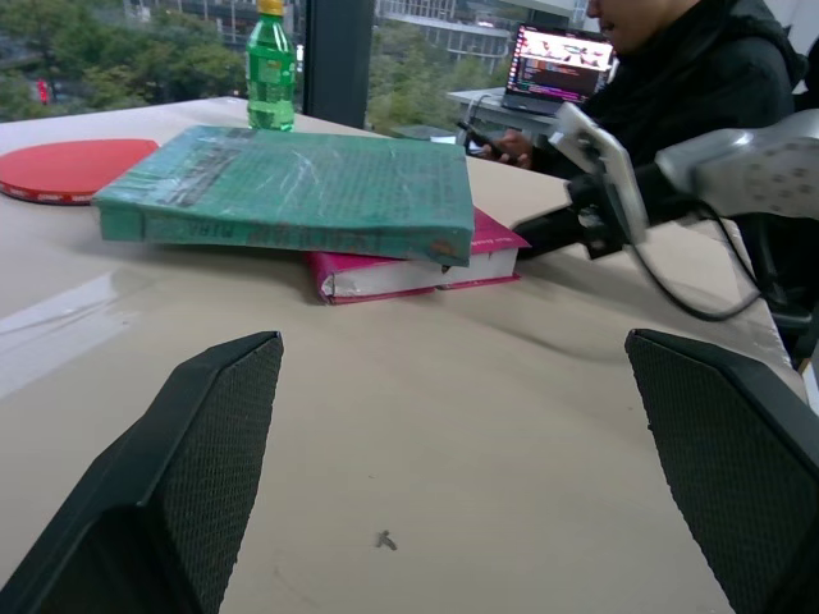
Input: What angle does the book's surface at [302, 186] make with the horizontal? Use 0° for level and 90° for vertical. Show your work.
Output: Normal (right, down, forward): x=0.06, y=-0.81, z=-0.59
Up: x=0.14, y=-0.85, z=-0.50
Result: 7°.
